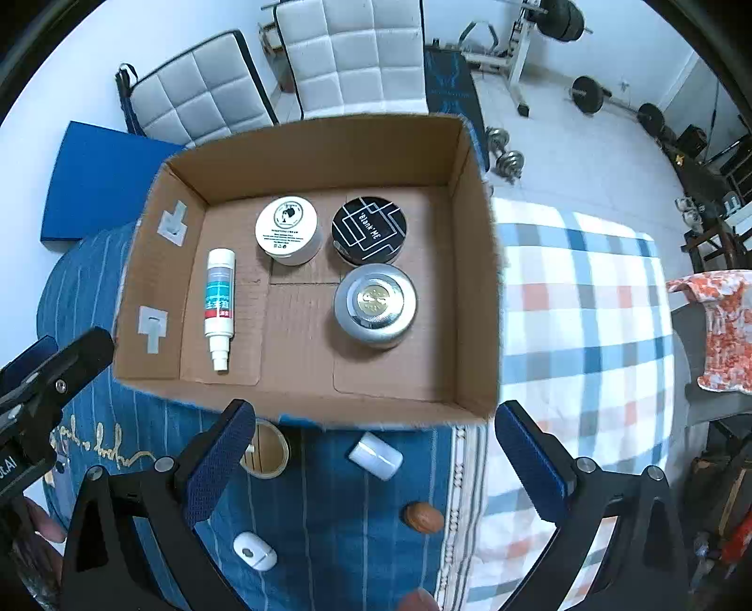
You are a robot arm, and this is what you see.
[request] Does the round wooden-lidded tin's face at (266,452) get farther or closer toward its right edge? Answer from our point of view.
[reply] closer
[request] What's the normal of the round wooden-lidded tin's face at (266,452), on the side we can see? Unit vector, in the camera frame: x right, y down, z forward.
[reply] [-0.09, -0.26, -0.96]
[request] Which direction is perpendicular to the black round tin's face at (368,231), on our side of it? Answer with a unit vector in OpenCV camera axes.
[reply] [-0.03, -0.24, -0.97]
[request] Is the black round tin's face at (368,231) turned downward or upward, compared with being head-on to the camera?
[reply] up
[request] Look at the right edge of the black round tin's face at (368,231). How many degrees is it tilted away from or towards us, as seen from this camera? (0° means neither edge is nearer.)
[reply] towards by 3 deg
